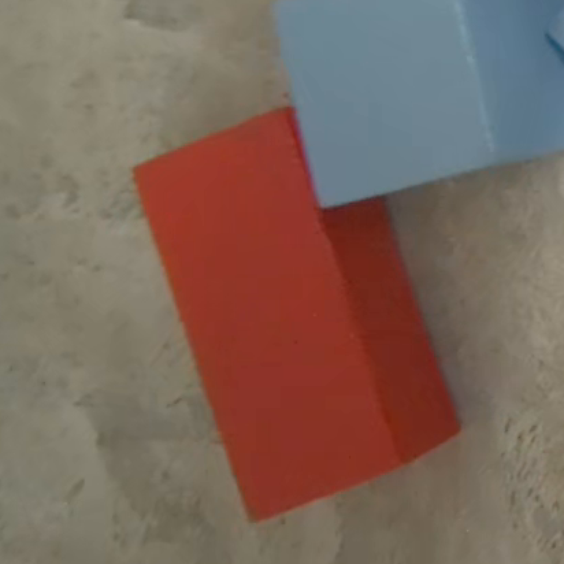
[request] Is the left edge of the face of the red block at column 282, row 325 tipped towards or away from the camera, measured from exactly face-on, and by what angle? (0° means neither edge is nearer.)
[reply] away from the camera by 42 deg
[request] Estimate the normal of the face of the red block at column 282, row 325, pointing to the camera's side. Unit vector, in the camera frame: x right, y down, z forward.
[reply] (-0.66, 0.19, -0.73)
